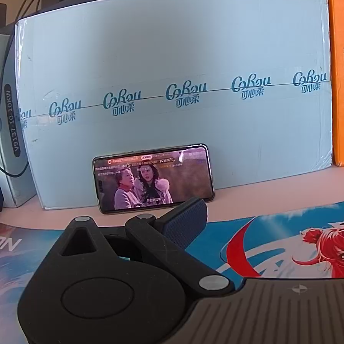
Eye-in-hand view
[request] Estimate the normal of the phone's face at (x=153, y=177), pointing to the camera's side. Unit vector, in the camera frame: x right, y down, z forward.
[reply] x=-0.10, y=0.05, z=-0.99
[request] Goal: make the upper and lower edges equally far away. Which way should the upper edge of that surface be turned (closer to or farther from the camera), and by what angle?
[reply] Turn it farther from the camera by 4°.
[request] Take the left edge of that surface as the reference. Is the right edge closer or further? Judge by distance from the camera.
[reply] Closer.
